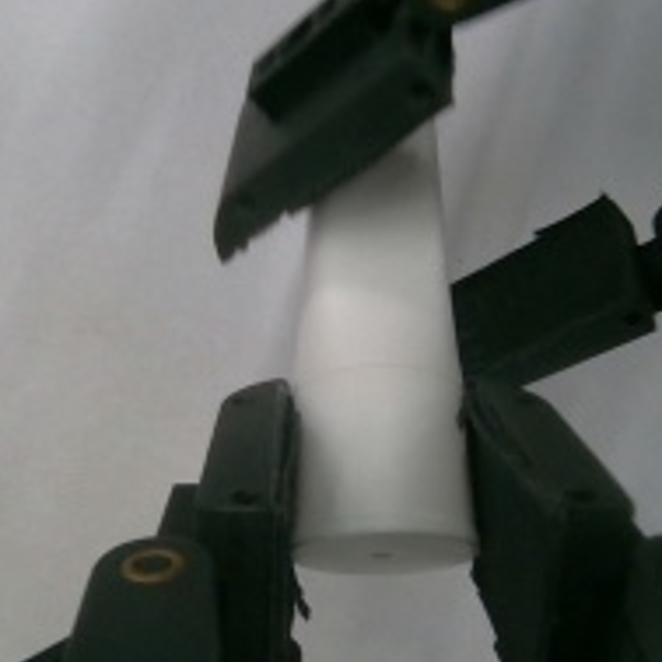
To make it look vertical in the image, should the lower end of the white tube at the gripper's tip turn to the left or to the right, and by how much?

Turn it left by 1 degree

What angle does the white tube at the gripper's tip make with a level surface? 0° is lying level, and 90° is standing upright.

14 degrees

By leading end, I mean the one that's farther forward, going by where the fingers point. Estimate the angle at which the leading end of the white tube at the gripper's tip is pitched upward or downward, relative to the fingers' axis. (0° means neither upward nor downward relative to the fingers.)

Up by 47 degrees

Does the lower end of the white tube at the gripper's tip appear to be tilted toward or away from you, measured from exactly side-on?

Toward

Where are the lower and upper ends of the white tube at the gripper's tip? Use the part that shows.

(382, 573) and (377, 126)

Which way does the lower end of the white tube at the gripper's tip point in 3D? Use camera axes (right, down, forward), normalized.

x=-0.02, y=0.86, z=-0.51

